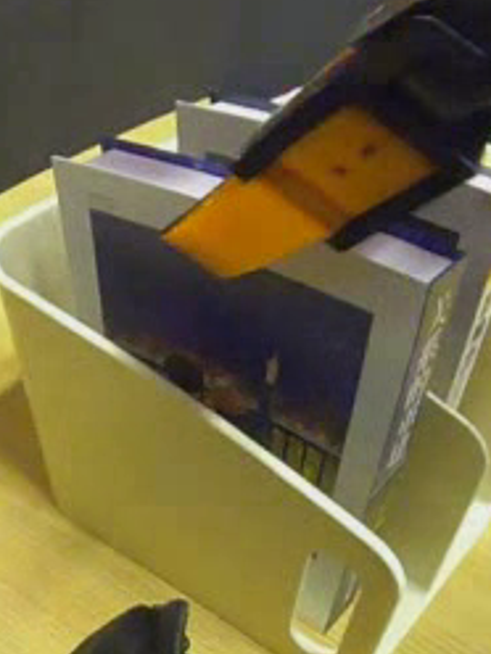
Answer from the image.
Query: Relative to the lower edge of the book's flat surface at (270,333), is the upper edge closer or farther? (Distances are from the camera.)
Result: closer
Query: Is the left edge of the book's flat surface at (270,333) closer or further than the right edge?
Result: further
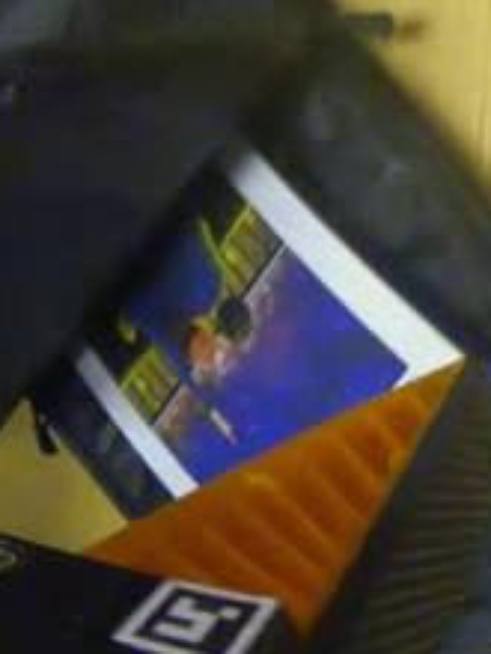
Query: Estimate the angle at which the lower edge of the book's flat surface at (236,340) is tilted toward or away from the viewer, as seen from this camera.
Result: 1° away from the viewer
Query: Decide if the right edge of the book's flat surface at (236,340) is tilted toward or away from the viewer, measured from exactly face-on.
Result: toward the viewer
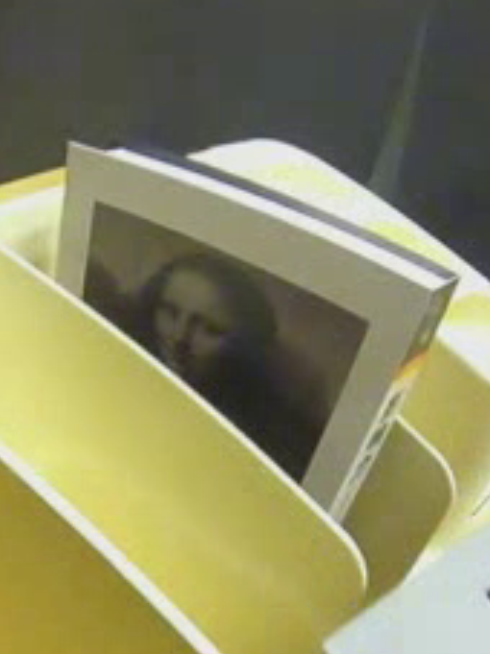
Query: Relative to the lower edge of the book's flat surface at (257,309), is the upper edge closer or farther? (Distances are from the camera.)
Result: closer
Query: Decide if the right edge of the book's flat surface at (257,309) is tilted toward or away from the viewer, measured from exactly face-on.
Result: toward the viewer
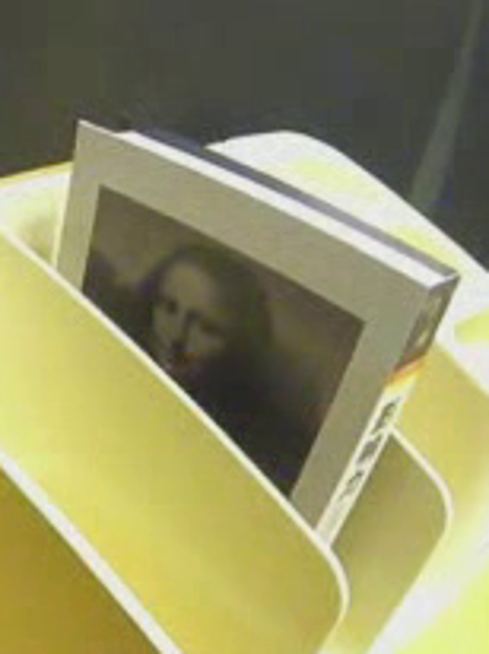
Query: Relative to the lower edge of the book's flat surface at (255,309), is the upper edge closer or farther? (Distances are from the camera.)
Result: closer
